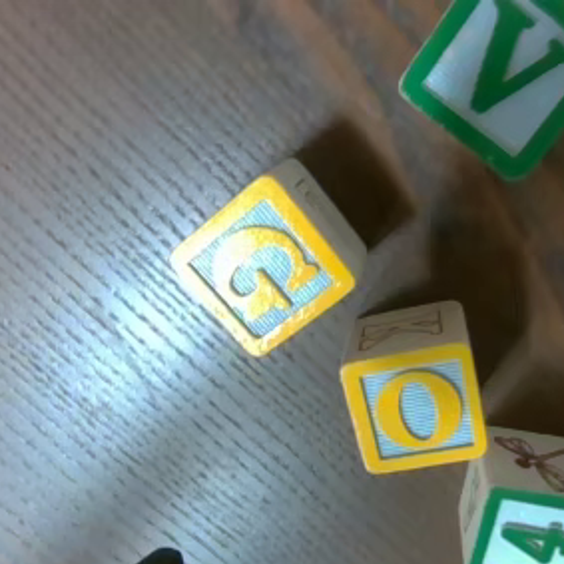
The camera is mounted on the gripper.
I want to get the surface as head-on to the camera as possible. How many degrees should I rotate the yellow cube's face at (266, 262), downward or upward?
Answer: Turn it 15 deg up
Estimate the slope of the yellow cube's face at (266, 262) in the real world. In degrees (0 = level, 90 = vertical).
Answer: 1 deg
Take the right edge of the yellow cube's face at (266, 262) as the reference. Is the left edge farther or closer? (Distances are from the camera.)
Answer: Farther
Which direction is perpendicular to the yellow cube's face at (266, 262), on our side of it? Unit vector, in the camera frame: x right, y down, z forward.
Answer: (-0.20, 0.27, -0.94)
